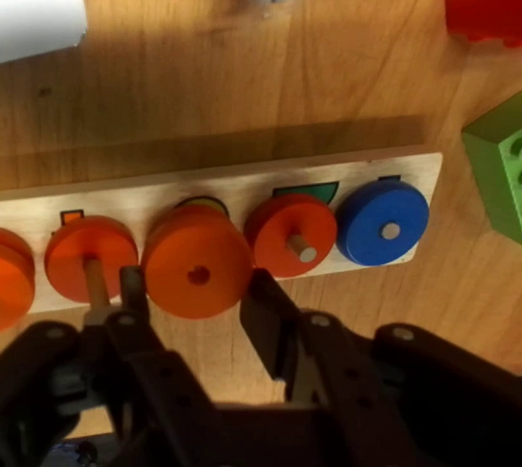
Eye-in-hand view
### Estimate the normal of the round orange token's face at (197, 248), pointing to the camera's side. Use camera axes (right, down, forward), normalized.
x=0.29, y=0.29, z=-0.91

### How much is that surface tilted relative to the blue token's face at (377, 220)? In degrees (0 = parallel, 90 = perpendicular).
14°

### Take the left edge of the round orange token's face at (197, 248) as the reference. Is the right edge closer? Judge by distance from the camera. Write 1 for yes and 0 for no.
0

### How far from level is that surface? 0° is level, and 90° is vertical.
14°

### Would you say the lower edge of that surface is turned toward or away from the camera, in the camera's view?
away

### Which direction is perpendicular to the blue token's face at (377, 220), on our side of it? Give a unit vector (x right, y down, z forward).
x=0.36, y=0.49, z=-0.79

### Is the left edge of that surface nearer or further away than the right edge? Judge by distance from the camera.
nearer

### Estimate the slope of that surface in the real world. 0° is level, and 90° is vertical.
1°

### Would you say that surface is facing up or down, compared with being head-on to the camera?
down

